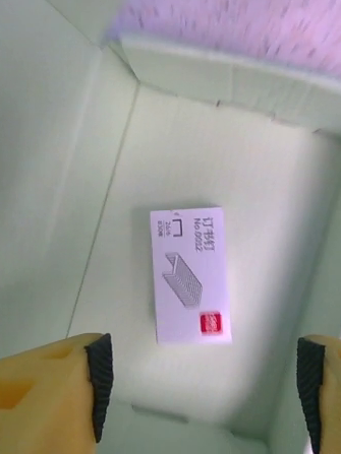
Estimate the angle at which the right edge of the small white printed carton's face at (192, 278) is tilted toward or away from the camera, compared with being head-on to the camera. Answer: toward by 5 degrees
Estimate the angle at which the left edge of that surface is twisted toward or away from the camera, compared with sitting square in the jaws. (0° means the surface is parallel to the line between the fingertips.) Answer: away by 3 degrees
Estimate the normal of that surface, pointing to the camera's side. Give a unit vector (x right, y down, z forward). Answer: [-0.15, 0.00, -0.99]
